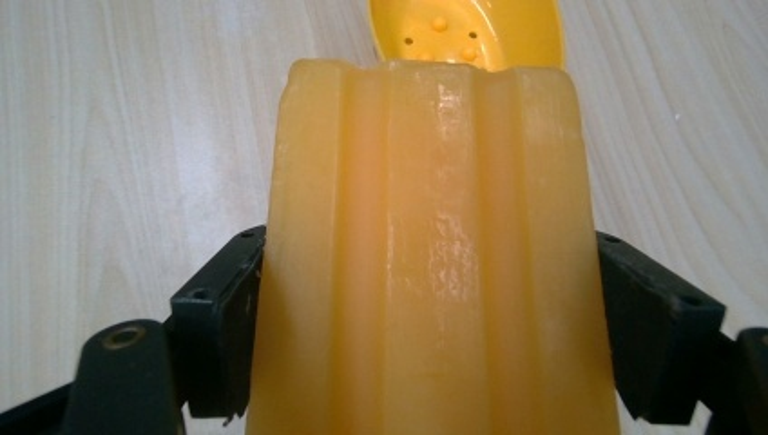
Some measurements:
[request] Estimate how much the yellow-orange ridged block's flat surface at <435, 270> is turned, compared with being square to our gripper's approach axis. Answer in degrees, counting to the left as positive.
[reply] 0
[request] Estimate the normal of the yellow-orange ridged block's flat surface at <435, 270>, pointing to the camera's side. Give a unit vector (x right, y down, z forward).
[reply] x=0.01, y=-0.22, z=-0.98
